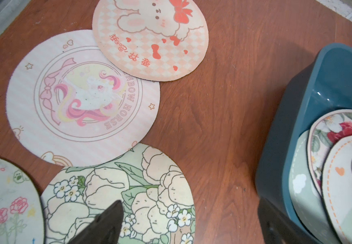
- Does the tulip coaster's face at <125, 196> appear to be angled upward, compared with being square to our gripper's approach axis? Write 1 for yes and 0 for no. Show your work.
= Normal (right, down, forward): x=0.07, y=-0.23, z=-0.97
Fingers: x=0.10, y=-0.43, z=0.90
Result: 1
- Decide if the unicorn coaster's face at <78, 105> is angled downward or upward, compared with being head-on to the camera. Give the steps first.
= Normal (right, down, forward): x=0.07, y=-0.24, z=-0.97
Result: up
